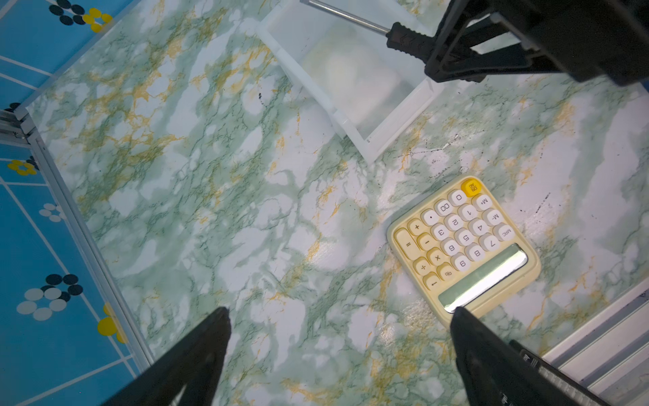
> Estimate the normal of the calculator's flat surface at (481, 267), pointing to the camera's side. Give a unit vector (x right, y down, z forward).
x=-0.16, y=0.01, z=-0.99
